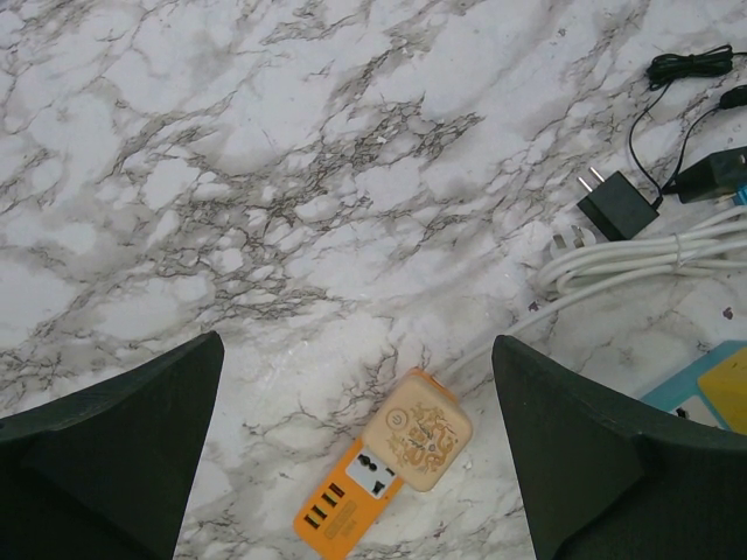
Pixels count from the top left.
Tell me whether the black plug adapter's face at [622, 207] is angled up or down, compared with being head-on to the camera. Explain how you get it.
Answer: Normal (right, down, forward): [-0.12, -0.11, -0.99]
Result: up
